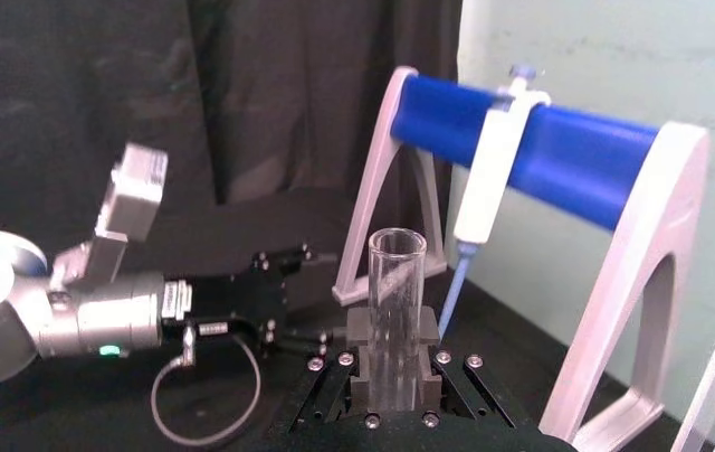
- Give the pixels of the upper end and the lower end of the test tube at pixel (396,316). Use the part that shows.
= (400,228) and (392,413)
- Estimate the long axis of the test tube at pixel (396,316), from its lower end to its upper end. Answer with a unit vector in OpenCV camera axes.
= x=0.02, y=-0.95, z=-0.30
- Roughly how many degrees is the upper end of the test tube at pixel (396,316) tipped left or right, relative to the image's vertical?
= Right by 2 degrees
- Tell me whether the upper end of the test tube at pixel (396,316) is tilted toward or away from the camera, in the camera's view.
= Toward
